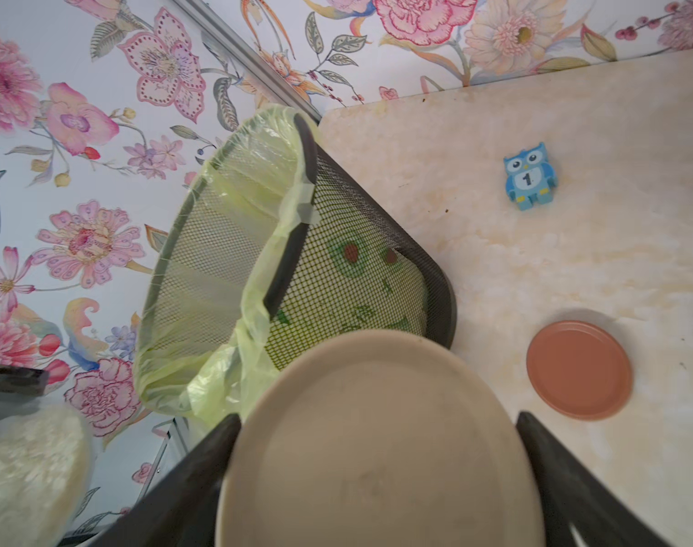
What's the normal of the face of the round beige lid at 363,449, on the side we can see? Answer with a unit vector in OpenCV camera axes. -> x=-0.10, y=-0.32, z=-0.94
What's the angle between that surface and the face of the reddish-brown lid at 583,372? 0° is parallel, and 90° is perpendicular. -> 38°
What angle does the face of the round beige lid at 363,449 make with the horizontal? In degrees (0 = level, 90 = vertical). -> 37°
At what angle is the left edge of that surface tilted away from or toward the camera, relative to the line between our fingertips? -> 0°
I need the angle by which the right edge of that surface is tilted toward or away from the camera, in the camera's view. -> 3° toward
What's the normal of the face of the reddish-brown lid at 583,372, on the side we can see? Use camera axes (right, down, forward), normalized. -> x=-0.69, y=-0.28, z=-0.67
